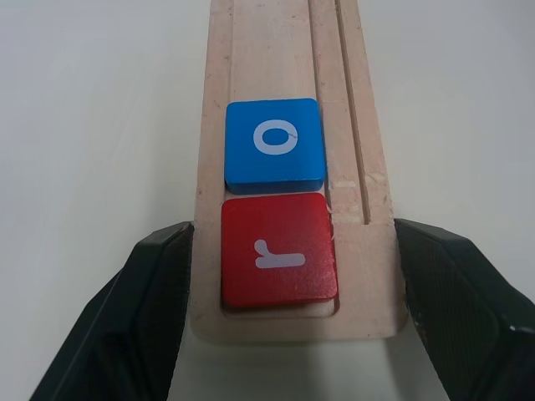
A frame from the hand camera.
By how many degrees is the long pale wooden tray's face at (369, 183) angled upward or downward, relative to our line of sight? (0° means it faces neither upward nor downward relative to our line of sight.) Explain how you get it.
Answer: Normal (right, down, forward): (-0.03, -0.39, -0.92)
Result: 27° up
